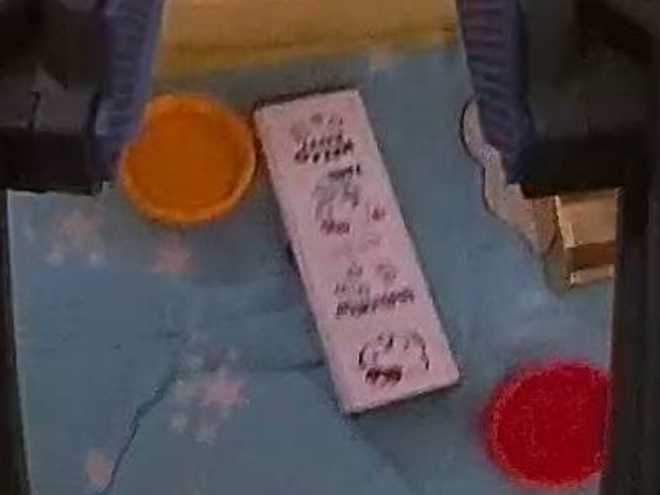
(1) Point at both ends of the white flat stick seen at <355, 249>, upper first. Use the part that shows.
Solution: <304, 93> and <409, 402>
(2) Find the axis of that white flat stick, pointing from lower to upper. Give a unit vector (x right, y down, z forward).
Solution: x=-0.28, y=-0.95, z=0.16
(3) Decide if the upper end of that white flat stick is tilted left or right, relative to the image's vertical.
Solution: left
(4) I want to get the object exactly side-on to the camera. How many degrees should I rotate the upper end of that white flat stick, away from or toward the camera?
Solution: turn it toward the camera by 9 degrees
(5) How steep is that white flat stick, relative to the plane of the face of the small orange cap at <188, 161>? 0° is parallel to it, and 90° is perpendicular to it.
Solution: 12 degrees
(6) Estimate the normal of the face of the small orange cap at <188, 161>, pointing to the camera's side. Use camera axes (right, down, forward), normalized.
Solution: x=0.20, y=-0.01, z=-0.98
